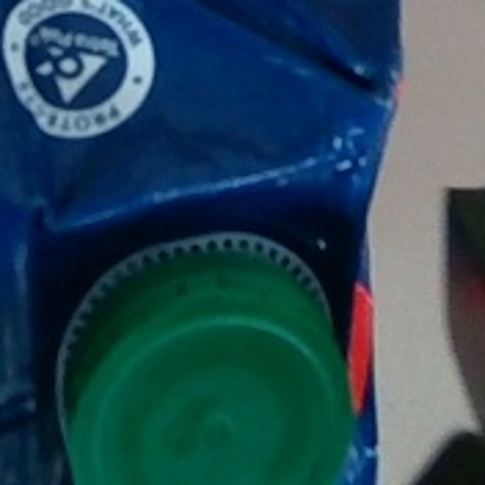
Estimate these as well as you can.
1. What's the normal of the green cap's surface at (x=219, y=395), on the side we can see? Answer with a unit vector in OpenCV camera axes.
[0.12, 0.52, -0.85]
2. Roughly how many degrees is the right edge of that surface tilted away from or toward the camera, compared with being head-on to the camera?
7° away from the camera
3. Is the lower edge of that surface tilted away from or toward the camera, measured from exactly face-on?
away from the camera
